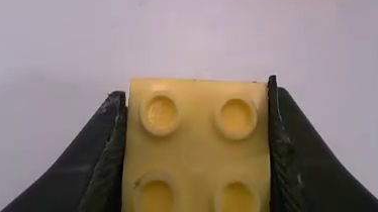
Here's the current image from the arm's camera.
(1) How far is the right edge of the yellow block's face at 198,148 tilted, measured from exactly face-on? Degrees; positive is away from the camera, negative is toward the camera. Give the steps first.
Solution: Normal (right, down, forward): (-0.02, -0.08, -1.00)
Result: 0
